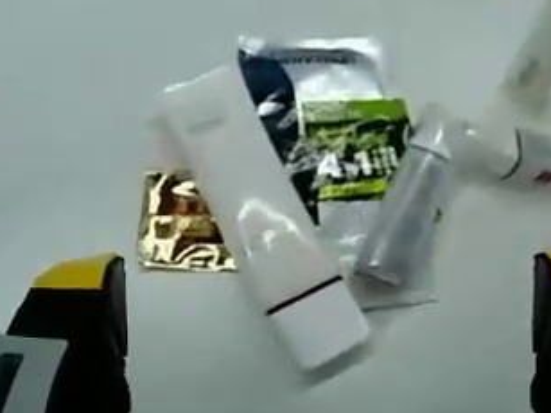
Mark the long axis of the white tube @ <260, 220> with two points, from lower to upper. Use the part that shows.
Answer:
<333, 358> and <197, 76>
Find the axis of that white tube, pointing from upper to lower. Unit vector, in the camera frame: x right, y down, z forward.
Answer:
x=0.42, y=0.84, z=-0.36
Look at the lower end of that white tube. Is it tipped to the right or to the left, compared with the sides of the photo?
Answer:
To the right.
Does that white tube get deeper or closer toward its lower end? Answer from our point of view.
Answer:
Closer.
